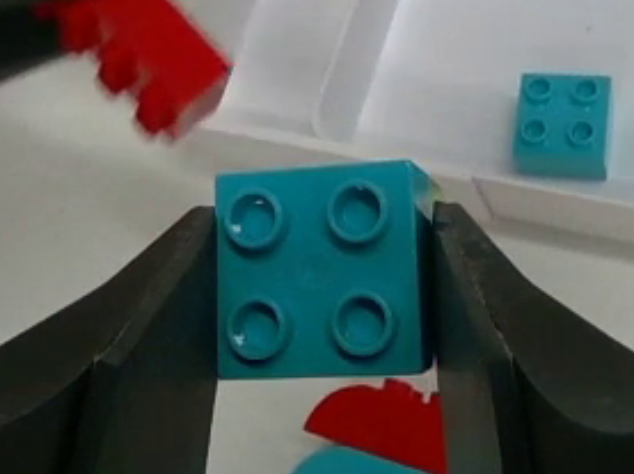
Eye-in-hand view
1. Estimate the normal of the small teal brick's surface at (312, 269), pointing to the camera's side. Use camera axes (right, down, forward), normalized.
(-0.20, -0.04, -0.98)
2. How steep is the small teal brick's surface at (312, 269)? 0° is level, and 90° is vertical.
19 degrees
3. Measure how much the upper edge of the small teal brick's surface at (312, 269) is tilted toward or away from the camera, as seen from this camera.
0 degrees
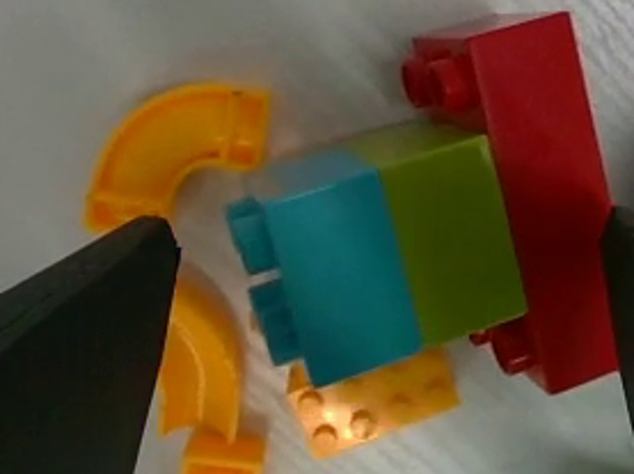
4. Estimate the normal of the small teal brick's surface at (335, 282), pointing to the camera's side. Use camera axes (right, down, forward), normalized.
(-0.03, 0.27, -0.96)
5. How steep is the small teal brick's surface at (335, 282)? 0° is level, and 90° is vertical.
1 degree
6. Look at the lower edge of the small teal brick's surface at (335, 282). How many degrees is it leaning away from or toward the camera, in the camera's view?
18 degrees away
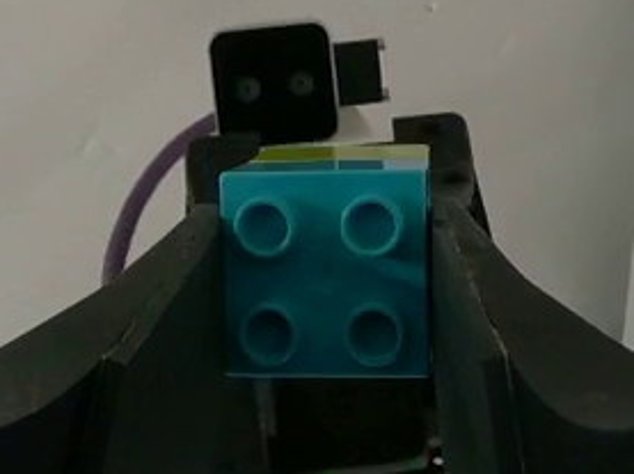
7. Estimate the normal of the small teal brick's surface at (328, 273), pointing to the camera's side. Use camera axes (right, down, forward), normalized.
(-0.18, 0.11, -0.98)
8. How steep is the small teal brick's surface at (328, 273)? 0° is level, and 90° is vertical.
83 degrees
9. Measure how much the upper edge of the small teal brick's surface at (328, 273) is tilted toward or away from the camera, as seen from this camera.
8 degrees toward
